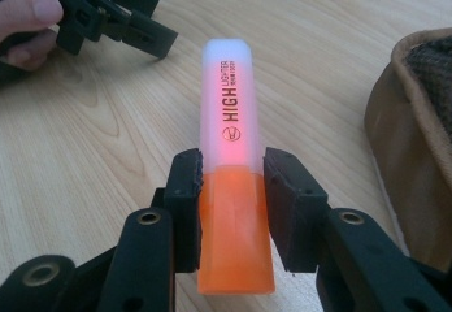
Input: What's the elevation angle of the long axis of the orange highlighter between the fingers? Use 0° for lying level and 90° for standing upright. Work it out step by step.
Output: Ends: lower 238,293; upper 225,38
Axis, upper to lower (right, down, forward): (0.04, 0.91, -0.40)
Up: (-0.06, -0.60, -0.80)
Result: 13°
